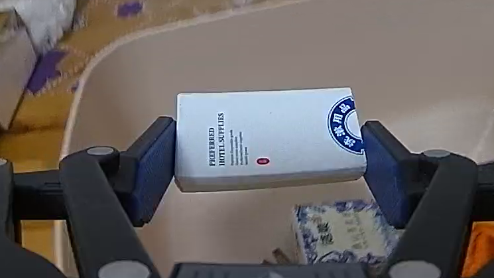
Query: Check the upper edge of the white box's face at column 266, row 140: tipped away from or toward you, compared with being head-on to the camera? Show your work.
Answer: Normal (right, down, forward): [0.00, -0.49, -0.87]
Result: Away from me
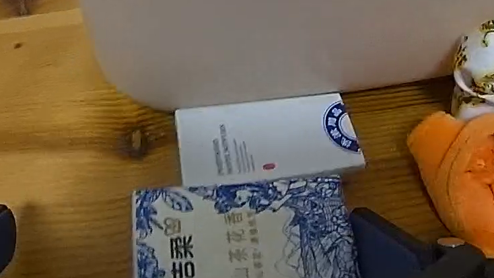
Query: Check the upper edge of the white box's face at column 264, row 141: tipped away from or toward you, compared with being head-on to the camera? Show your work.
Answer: Normal (right, down, forward): [0.08, -0.51, -0.86]
Result: Away from me
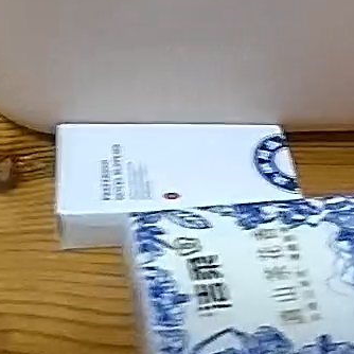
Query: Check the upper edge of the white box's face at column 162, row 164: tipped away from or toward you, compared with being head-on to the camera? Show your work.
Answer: Normal (right, down, forward): [0.08, -0.68, -0.73]
Result: Away from me
